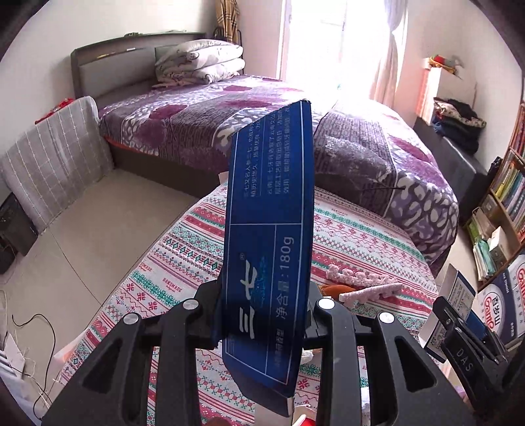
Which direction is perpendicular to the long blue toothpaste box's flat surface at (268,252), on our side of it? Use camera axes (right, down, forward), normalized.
x=-0.63, y=-0.13, z=-0.77
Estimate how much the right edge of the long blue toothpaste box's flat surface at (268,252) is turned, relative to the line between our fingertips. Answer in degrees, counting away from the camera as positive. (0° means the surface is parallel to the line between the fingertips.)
-41
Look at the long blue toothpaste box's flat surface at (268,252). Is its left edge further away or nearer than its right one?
Further away
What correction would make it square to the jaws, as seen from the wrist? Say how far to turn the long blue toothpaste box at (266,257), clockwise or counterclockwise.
Turn it counterclockwise by 3°
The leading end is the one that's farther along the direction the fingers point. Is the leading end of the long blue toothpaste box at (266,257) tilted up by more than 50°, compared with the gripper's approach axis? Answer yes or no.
Yes
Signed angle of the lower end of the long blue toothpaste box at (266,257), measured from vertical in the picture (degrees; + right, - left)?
-3
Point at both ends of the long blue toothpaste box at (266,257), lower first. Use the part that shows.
(254,413) and (273,98)
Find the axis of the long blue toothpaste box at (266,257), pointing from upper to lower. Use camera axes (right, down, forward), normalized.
x=-0.06, y=0.99, z=-0.12
